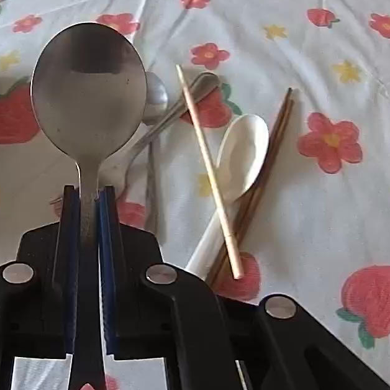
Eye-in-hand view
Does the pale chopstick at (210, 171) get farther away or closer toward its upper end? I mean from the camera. Farther away
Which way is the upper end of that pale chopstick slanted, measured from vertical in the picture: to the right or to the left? Left
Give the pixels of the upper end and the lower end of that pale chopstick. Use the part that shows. (177, 64) and (238, 279)
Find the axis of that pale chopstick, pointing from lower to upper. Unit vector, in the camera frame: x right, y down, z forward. [-0.21, -0.85, 0.49]
